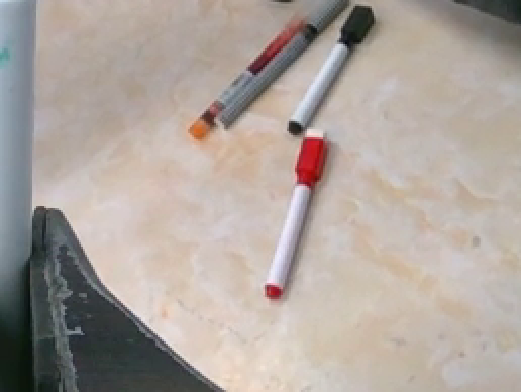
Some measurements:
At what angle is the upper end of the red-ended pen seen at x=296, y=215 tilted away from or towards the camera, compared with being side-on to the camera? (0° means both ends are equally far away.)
27 deg away
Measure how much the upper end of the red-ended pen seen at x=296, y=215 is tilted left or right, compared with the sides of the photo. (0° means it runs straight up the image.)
15 deg right
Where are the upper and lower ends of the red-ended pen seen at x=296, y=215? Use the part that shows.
x=319, y=131 and x=273, y=299
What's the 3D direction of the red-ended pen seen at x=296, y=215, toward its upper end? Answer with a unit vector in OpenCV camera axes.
[0.26, -0.85, 0.45]
